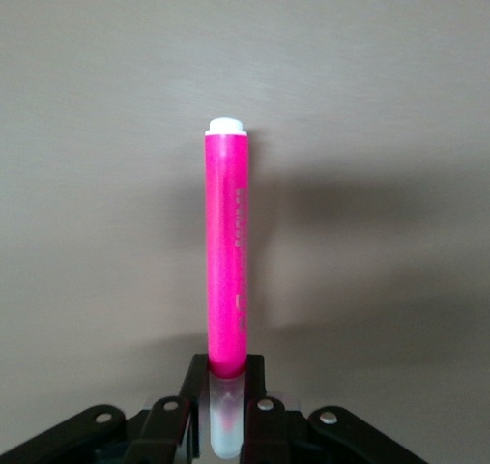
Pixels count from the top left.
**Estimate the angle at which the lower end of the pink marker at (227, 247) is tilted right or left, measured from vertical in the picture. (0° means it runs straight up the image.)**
0 deg

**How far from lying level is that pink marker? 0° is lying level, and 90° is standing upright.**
3 deg

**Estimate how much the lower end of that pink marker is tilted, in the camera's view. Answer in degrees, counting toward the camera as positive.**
-14

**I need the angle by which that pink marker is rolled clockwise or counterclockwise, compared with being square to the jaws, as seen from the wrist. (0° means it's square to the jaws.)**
1 deg clockwise

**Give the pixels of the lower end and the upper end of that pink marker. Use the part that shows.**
(228, 378) and (227, 118)

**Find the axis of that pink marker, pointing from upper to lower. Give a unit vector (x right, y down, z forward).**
[0.00, 0.98, 0.18]

